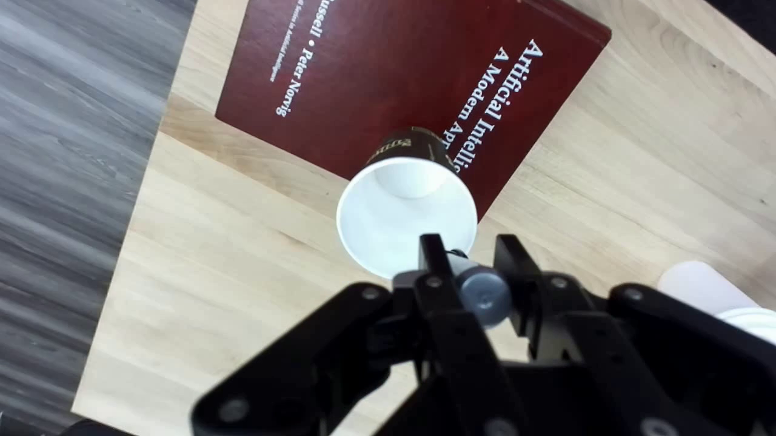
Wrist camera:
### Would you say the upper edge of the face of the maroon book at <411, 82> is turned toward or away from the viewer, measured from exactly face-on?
Toward

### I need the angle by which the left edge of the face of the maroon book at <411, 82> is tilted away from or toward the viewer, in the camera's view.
Away by 2°

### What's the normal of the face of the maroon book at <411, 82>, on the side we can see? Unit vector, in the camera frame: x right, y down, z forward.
[-0.08, 0.51, -0.86]

